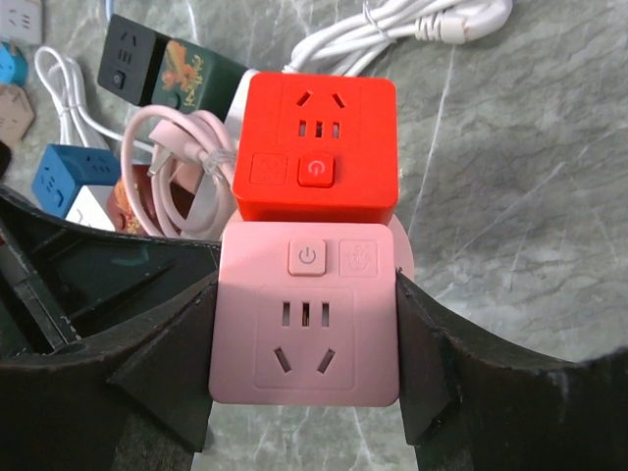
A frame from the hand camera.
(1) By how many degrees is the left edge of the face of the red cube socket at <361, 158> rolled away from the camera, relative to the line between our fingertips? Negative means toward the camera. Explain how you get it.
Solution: Normal (right, down, forward): [-0.02, -0.31, -0.95]
Line between the fingertips: [1.00, 0.00, -0.03]
Result: 0
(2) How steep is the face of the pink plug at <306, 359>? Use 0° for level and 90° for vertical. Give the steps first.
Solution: Normal (right, down, forward): [-0.02, -0.26, -0.97]
Up: [-0.49, 0.06, -0.87]
Result: 34°.
